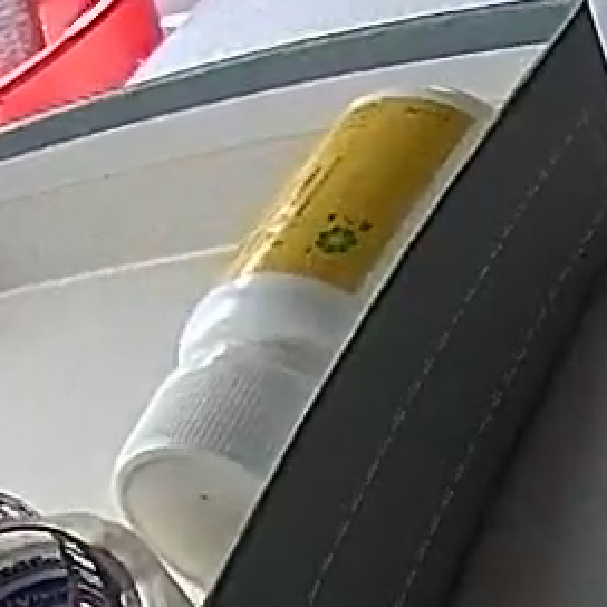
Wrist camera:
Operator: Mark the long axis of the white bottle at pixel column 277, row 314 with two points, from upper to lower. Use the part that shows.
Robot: column 430, row 72 and column 148, row 570
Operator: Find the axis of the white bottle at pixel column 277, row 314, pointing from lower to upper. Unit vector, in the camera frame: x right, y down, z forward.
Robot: [0.40, -0.73, 0.56]
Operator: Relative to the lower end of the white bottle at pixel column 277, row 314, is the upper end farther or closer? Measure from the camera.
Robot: Farther.
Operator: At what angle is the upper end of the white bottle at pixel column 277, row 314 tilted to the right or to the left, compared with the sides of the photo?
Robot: 30 degrees right.
